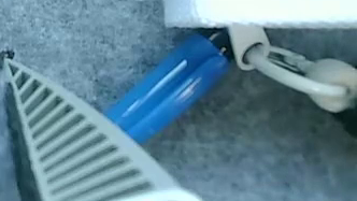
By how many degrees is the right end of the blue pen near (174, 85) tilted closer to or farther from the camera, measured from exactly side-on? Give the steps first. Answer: Ends: right (230, 36); left (120, 132)
Axis, left to right (right, down, forward): x=0.74, y=-0.67, z=0.07
Result: farther by 5 deg
